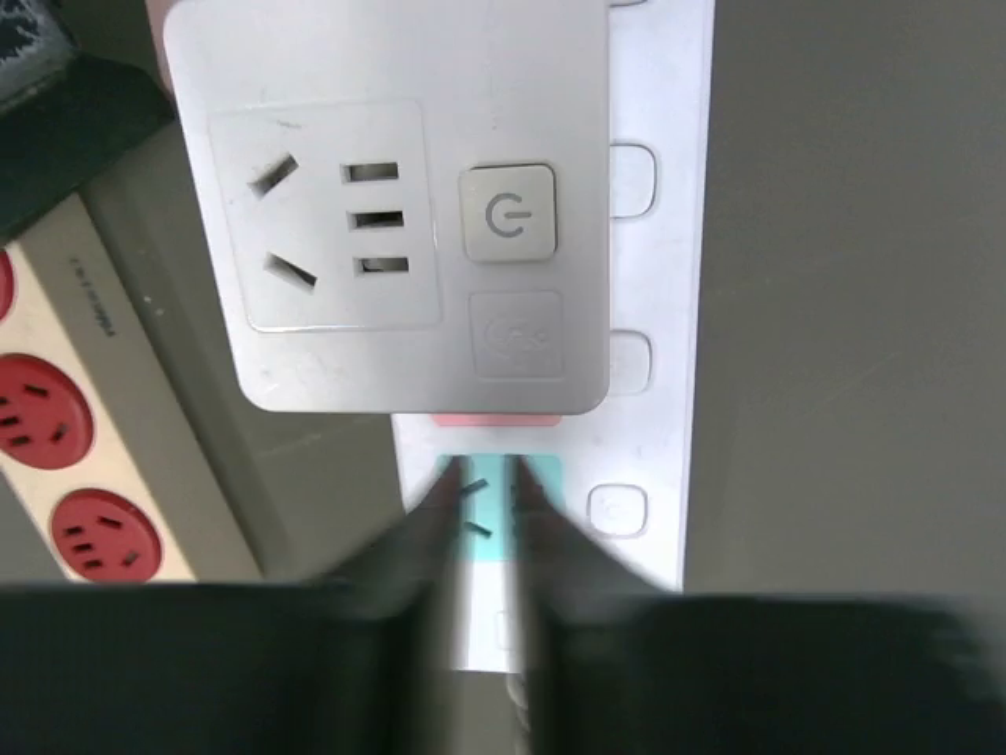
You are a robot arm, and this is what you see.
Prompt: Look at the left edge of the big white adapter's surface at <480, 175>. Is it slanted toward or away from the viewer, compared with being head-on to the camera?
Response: Away from the viewer

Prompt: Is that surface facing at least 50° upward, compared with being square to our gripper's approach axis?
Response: No

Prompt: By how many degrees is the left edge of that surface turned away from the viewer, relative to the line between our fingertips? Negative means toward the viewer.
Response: 7

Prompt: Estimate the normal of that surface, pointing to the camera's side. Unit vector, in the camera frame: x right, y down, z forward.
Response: x=-0.12, y=0.35, z=-0.93

